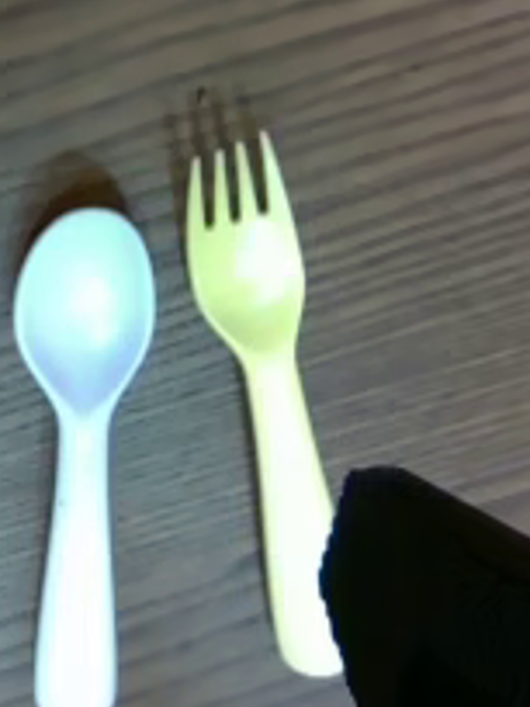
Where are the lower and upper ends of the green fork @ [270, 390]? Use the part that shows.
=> [323, 674] and [222, 138]
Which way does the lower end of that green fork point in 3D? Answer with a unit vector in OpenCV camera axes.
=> [0.12, 0.83, 0.54]
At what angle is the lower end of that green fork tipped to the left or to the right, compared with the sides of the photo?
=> Right by 11 deg.
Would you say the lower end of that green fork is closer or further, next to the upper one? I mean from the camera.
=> Further.
